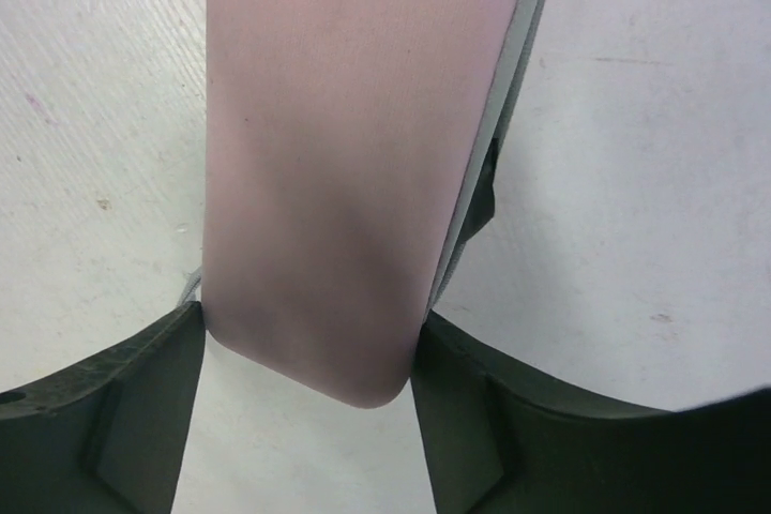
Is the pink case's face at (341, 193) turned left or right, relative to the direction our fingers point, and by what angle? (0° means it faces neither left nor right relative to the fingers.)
20° left
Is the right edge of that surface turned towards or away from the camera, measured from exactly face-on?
towards
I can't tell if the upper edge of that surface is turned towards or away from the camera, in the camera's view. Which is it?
towards
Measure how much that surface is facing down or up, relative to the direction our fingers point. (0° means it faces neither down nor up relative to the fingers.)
27° up
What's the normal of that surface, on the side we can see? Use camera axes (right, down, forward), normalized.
x=-0.16, y=0.36, z=-0.92
